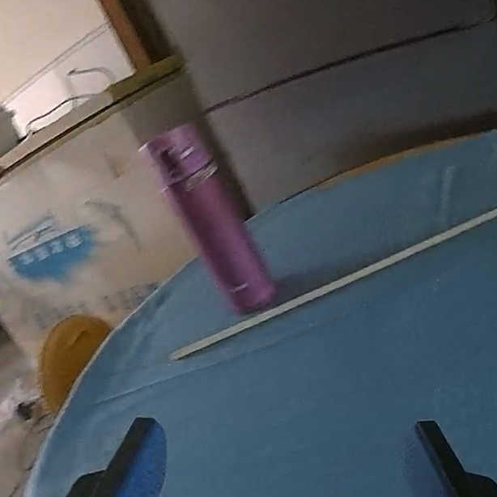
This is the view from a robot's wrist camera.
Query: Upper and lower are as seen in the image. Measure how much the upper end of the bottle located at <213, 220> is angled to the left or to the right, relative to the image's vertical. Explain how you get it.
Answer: Ends: upper <165, 130>; lower <261, 310>
Result: 28° to the left
